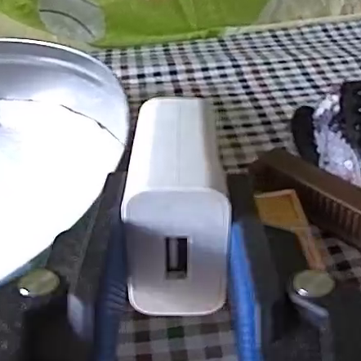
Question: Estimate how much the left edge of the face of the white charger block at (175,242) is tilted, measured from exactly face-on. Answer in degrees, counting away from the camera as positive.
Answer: 1

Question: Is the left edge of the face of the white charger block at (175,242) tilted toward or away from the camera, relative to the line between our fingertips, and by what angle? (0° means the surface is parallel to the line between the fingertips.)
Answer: 2 deg away from the camera

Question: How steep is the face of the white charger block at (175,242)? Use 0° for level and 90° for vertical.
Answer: 81 deg

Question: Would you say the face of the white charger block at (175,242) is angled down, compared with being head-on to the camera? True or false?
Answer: true

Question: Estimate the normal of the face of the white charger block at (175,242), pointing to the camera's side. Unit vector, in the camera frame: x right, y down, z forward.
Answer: (-0.01, 0.47, -0.88)

